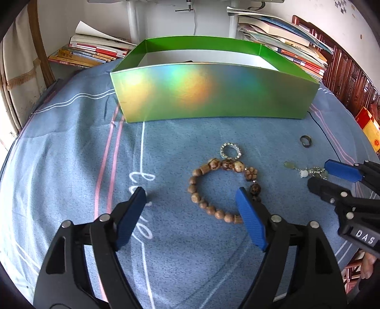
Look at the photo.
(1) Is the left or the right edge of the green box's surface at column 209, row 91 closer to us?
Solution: The left edge
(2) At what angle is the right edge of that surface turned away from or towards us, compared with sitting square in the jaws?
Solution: Away from us by 4 degrees
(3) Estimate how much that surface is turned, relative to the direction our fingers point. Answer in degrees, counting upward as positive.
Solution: -39
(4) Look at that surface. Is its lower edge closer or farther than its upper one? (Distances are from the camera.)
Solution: Farther
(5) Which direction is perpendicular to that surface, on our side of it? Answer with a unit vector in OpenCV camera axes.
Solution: (0.08, 0.83, -0.56)
